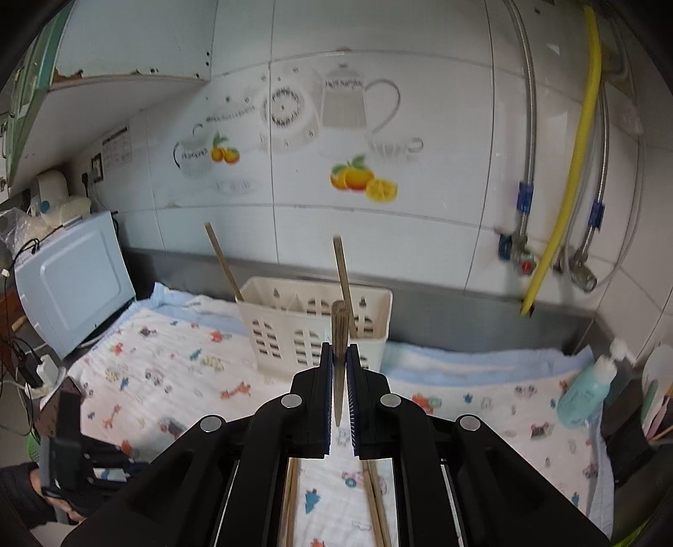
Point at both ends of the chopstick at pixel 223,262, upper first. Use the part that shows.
206,222 and 242,302
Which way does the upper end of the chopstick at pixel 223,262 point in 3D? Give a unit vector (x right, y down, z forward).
x=-0.18, y=-0.81, z=-0.55
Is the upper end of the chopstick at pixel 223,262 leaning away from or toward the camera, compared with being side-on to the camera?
Toward the camera
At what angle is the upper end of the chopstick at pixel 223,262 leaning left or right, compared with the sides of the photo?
24° left
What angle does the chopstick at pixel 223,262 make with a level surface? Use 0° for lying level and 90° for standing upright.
78°
